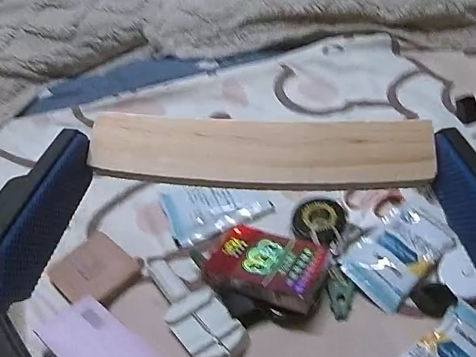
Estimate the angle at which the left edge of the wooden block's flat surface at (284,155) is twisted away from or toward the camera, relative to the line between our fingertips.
Away by 4 degrees
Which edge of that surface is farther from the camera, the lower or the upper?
Upper
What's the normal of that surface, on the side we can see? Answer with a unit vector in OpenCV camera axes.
(-0.10, -0.13, -0.99)
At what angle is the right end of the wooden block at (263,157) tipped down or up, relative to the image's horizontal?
Down by 1 degree
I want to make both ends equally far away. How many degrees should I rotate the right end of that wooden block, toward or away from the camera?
Turn it away from the camera by 3 degrees
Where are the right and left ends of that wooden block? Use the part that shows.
(436,153) and (90,144)
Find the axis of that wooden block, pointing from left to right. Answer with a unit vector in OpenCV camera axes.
(0.99, 0.04, -0.10)
